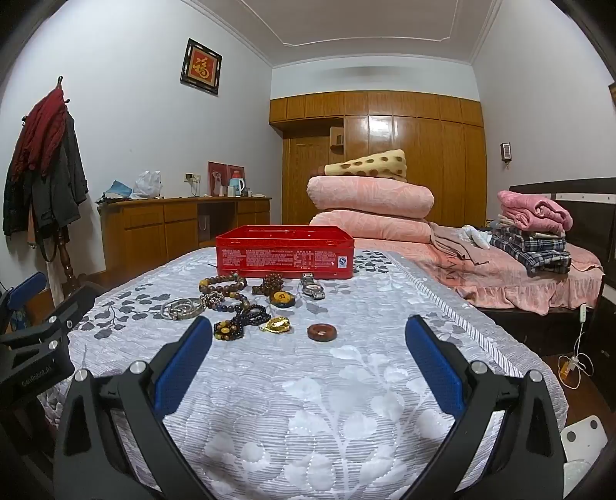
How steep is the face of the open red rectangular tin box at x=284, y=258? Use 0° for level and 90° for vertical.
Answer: 89 degrees
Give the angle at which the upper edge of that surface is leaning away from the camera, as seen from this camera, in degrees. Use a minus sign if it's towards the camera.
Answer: -13
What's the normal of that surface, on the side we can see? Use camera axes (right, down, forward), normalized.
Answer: [0.02, 0.19, -0.98]
